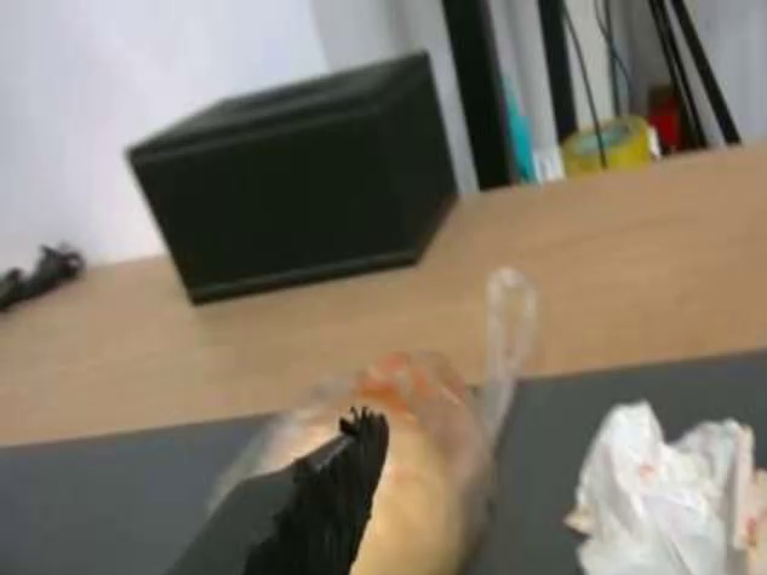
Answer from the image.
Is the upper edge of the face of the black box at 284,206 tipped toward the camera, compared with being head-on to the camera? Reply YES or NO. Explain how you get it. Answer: Normal (right, down, forward): [-0.34, 0.45, -0.83]
Result: YES
